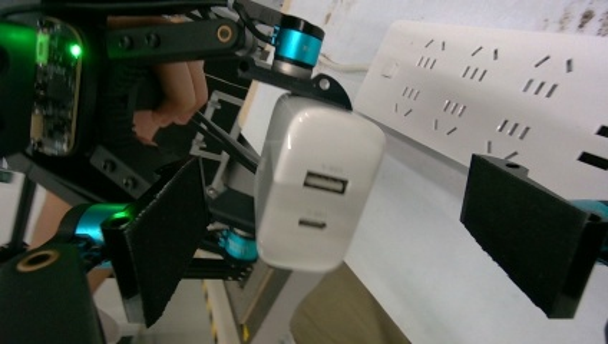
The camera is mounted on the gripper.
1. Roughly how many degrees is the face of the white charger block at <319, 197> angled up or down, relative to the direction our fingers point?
4 deg down
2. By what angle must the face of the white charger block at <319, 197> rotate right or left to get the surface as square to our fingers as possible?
turn it 5 deg left
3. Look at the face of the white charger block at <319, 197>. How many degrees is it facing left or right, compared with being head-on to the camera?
9 deg right
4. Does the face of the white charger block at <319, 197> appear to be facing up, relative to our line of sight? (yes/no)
no
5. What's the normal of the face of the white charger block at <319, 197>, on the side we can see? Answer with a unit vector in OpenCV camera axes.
[0.09, 0.37, -0.92]
